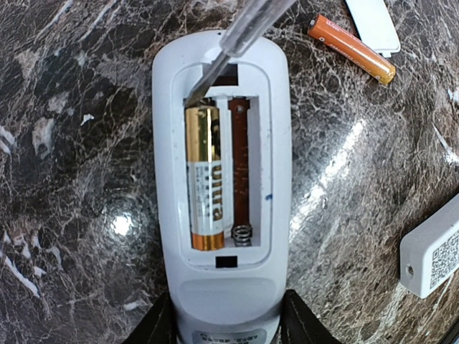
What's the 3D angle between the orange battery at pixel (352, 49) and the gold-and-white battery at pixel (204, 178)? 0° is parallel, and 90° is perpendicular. 66°
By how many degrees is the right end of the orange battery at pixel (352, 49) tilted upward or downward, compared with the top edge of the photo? 34° downward
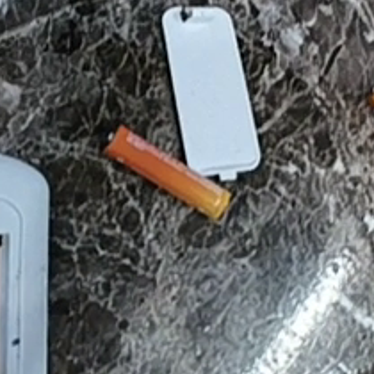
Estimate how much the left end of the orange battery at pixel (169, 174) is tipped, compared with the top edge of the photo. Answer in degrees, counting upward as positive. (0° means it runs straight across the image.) 32
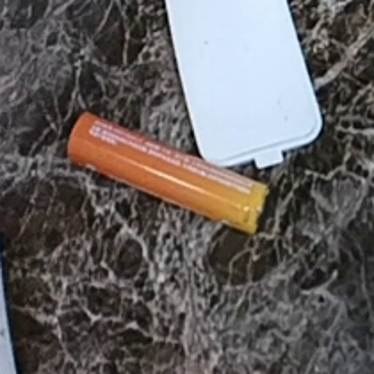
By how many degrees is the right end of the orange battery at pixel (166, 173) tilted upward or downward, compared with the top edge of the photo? 22° downward
